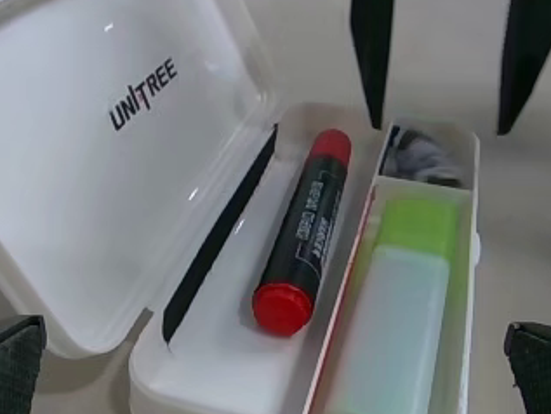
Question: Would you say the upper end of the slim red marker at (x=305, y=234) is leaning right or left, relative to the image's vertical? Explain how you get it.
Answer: Ends: upper (x=338, y=130); lower (x=274, y=335)
Result: right

